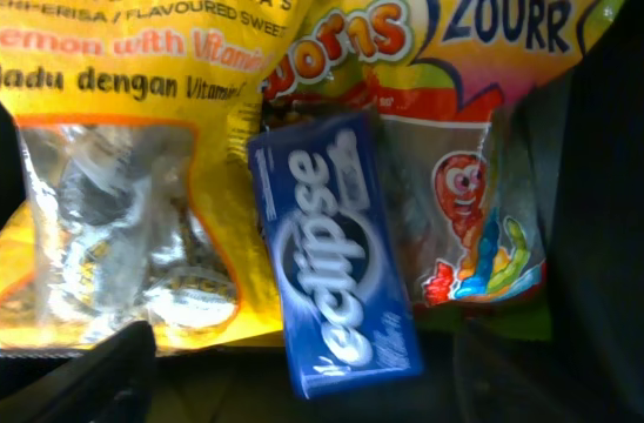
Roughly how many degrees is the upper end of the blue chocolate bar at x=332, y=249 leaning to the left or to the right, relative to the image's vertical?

14 deg to the left.

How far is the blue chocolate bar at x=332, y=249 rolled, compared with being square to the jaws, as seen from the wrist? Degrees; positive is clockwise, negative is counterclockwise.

-15

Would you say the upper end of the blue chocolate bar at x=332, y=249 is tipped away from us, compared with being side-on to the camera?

No.

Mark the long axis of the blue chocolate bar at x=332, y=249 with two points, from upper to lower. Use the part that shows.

x=301, y=123 and x=366, y=385

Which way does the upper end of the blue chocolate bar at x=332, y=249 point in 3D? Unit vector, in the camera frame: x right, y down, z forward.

x=-0.24, y=-0.97, z=-0.08

